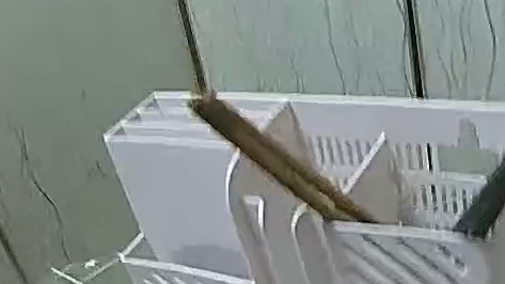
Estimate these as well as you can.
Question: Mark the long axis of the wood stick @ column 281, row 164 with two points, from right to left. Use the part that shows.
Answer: column 370, row 232 and column 193, row 95

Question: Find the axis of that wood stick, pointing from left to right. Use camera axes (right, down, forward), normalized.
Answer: (0.66, 0.51, 0.56)

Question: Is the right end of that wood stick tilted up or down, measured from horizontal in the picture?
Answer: down

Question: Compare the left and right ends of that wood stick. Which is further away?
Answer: the right end

